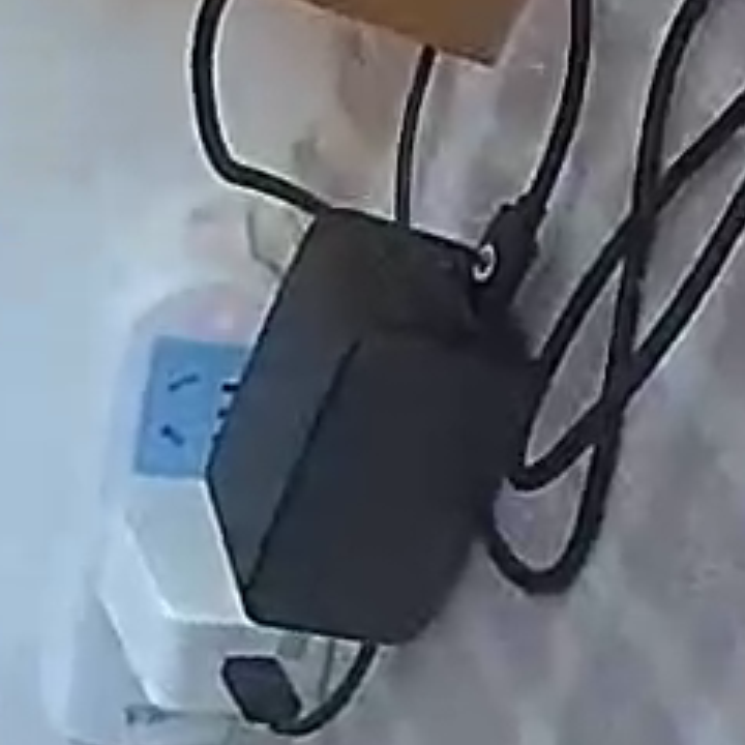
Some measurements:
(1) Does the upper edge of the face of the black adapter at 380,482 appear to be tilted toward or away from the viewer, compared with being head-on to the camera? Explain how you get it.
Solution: Normal (right, down, forward): [0.23, 0.57, -0.79]
Result: Toward
